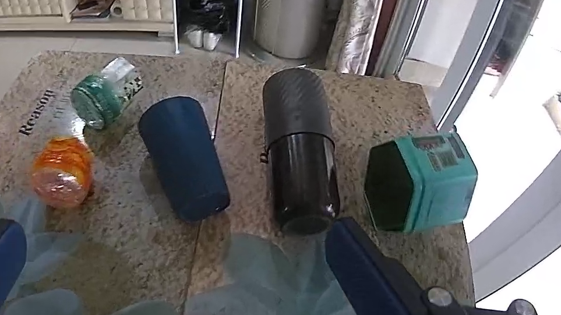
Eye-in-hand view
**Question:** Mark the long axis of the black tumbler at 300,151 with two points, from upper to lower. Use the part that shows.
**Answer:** 291,68 and 305,234

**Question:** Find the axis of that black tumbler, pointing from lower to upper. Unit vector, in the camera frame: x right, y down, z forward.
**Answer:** (-0.05, -0.87, 0.48)

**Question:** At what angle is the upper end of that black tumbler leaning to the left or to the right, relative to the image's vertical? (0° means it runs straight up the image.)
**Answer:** 5 deg to the left

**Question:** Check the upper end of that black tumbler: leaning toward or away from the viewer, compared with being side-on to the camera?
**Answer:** away from the viewer

